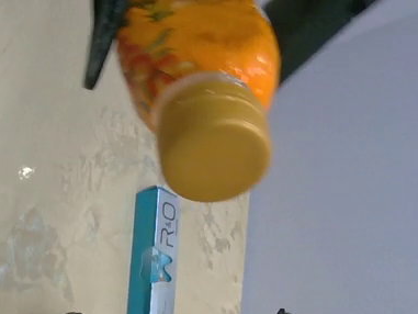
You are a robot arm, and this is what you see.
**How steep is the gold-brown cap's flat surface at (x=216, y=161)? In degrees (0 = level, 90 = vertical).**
67°

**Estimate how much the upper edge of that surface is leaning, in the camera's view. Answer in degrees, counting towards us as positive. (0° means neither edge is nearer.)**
34

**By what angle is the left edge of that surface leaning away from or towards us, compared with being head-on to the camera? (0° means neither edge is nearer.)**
towards by 7°

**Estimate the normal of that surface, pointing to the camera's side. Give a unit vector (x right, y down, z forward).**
[0.09, 0.55, -0.83]

